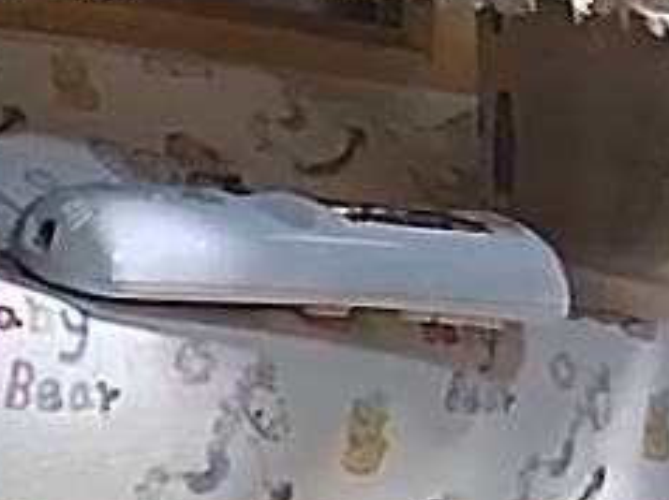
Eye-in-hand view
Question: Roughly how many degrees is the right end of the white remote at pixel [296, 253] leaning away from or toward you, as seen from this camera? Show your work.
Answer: Ends: right [573, 283]; left [15, 231]
Axis, left to right (right, down, forward): (0.81, 0.06, 0.58)
Result: 35 deg away.

